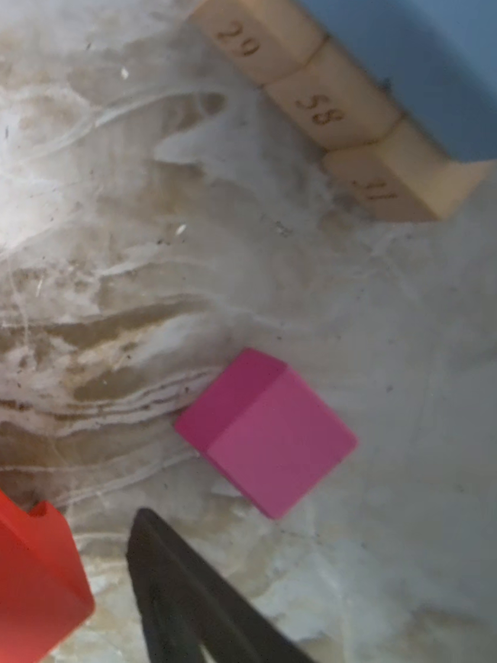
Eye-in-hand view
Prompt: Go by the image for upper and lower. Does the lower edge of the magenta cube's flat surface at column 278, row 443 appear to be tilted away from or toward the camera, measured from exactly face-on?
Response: away

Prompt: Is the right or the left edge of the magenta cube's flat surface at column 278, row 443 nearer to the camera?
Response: left

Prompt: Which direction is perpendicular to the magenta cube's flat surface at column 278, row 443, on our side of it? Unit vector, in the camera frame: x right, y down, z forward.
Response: (0.56, 0.24, -0.79)

